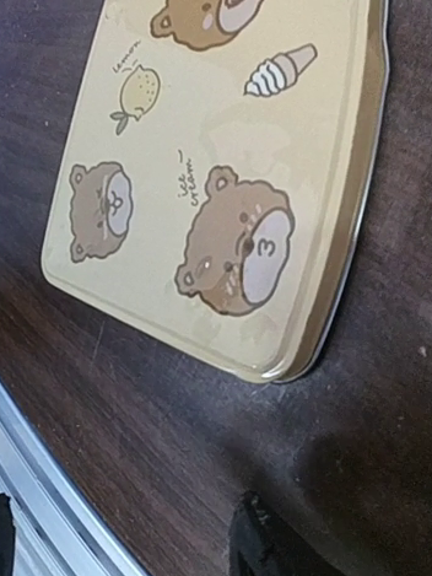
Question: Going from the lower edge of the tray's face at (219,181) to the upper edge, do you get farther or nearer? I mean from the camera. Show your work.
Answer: Normal (right, down, forward): [-0.51, -0.07, -0.86]
Result: farther

